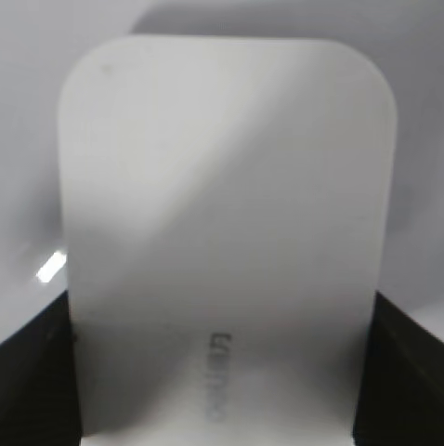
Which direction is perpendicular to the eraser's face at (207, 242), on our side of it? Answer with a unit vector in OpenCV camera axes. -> (-0.02, 0.27, -0.96)
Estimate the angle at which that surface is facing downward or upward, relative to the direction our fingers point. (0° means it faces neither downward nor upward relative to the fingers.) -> 11 degrees up.
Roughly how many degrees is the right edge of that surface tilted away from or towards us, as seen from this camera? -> 3 degrees towards.
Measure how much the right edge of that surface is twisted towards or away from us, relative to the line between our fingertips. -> 3 degrees towards.
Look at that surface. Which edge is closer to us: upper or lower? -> Upper.
